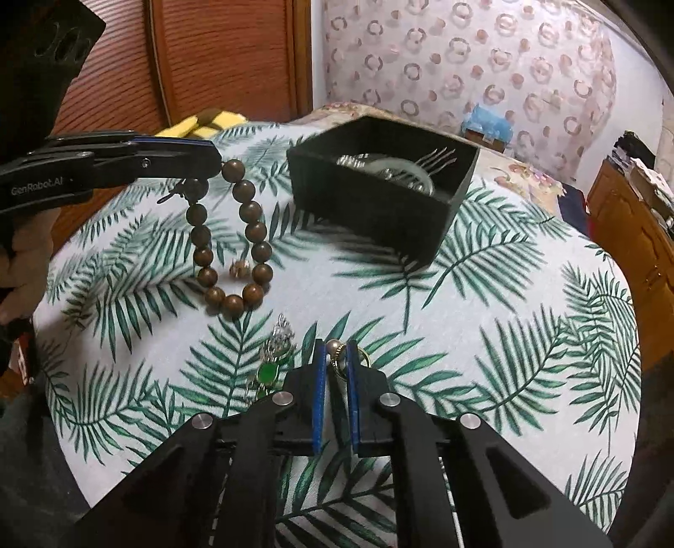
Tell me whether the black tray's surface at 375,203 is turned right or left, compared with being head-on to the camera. left
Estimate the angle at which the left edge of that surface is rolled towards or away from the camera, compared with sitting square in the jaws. away by 34 degrees
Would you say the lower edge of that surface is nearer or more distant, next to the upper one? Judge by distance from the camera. more distant
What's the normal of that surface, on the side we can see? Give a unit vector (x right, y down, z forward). x=-0.56, y=0.66, z=-0.51
